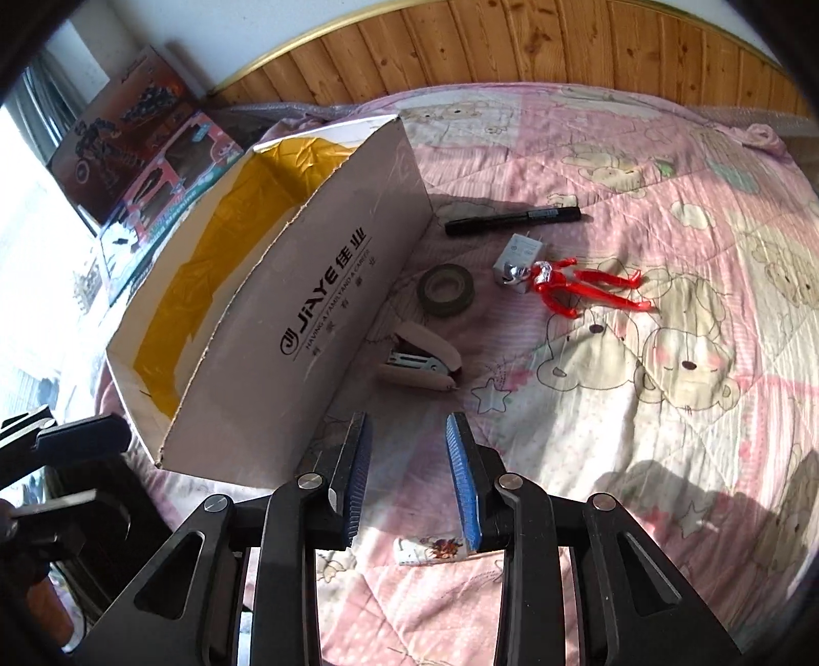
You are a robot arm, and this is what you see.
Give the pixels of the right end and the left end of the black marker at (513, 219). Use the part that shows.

(581, 212) and (444, 230)

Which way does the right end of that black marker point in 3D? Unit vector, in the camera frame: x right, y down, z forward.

[0.95, -0.12, -0.28]

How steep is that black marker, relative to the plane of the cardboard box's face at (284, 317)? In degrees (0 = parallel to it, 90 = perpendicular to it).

66°.

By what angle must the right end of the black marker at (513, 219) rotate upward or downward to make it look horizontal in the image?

Turn it 7° down.

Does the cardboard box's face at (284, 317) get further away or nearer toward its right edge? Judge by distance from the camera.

Further away.

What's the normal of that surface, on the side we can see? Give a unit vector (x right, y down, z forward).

[0.86, 0.25, -0.45]

